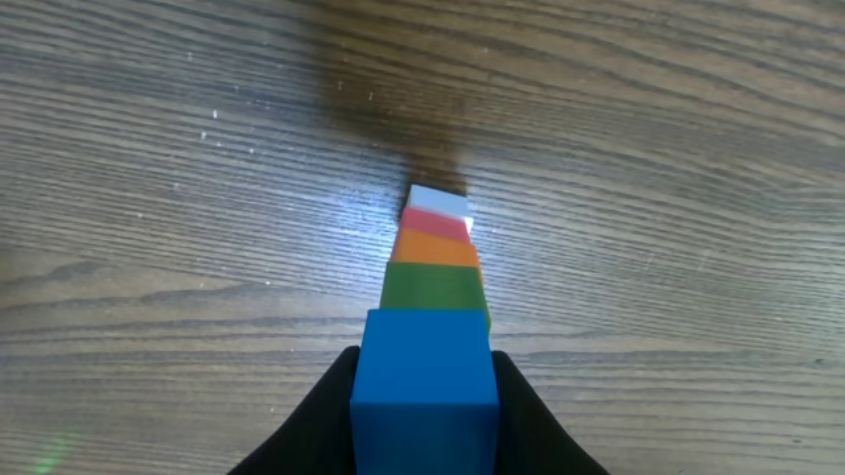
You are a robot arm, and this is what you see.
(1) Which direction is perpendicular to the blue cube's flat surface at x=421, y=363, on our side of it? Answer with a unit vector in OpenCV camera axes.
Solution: (0.02, -0.85, -0.52)
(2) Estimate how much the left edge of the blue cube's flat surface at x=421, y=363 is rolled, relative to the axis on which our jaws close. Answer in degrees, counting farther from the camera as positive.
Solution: -4
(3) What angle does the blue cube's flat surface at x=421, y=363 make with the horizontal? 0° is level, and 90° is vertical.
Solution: 82 deg.
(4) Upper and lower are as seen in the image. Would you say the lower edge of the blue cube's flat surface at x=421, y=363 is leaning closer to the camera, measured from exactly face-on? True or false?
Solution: True.
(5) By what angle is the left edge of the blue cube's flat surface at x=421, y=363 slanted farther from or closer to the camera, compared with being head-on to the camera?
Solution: Closer to the camera by 2 deg.
